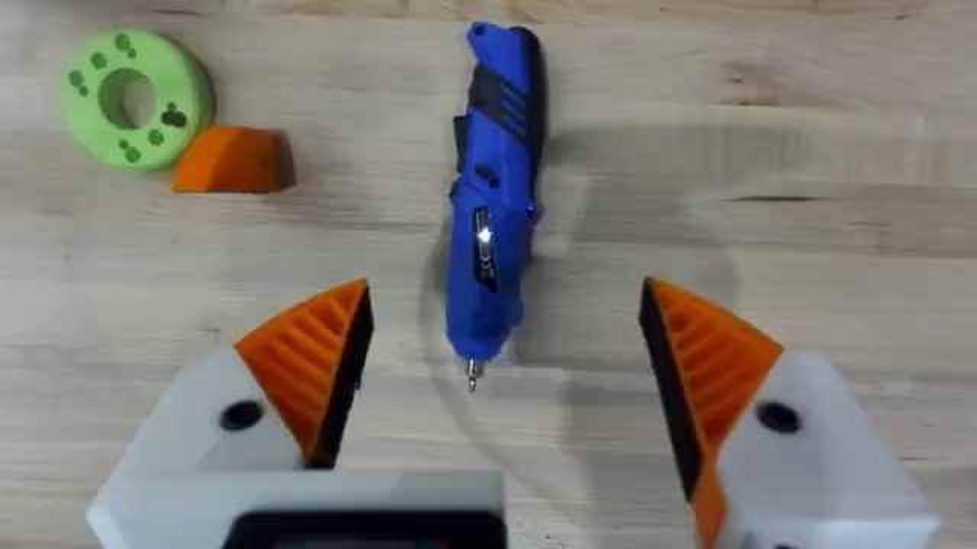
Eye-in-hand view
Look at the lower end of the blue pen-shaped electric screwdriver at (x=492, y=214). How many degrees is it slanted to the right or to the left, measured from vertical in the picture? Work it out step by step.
Ends: lower (x=470, y=391); upper (x=516, y=27)
Result: 7 degrees to the left
